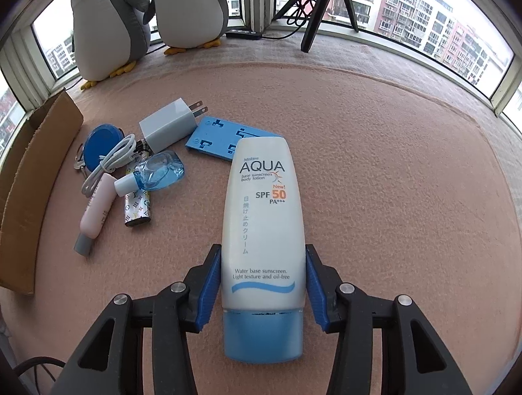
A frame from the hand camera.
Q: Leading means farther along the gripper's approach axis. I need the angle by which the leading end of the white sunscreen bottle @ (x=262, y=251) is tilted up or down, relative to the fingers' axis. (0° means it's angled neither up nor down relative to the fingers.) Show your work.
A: Ends: upper (x=264, y=137); lower (x=259, y=363)
Axis, lower to upper (right, down, forward): x=0.02, y=-0.91, z=0.42
Fingers: x=0.00, y=-0.26, z=0.97
Result: up by 51°
